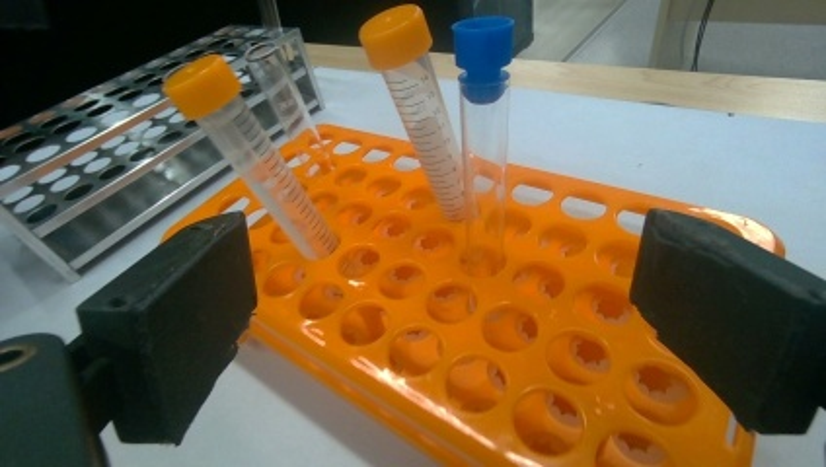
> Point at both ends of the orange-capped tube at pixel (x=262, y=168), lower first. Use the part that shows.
(x=327, y=256) and (x=186, y=66)
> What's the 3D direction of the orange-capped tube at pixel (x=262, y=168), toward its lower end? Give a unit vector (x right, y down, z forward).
x=0.31, y=0.64, z=0.70
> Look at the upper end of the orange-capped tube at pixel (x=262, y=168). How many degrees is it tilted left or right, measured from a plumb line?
9 degrees left
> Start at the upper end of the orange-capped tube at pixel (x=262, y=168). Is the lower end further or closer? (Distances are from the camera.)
further
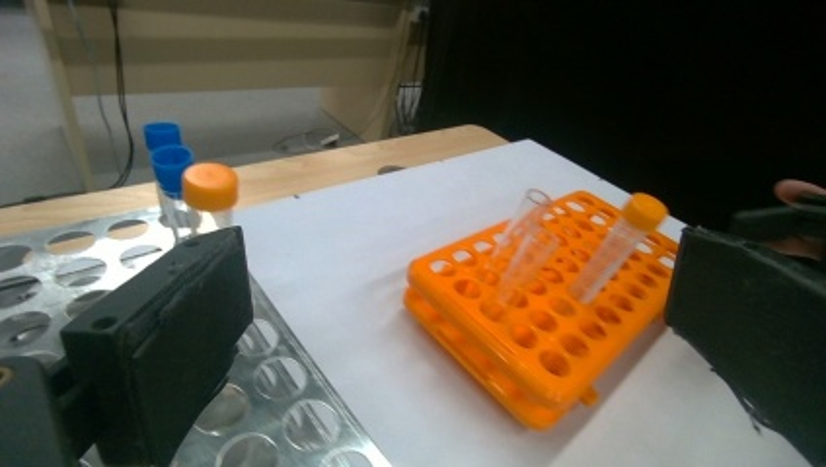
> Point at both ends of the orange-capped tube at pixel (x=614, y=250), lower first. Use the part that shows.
(x=576, y=299) and (x=655, y=199)
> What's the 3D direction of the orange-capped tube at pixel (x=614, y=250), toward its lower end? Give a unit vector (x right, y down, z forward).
x=-0.18, y=0.68, z=0.71
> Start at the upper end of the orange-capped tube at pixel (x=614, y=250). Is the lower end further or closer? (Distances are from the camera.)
further
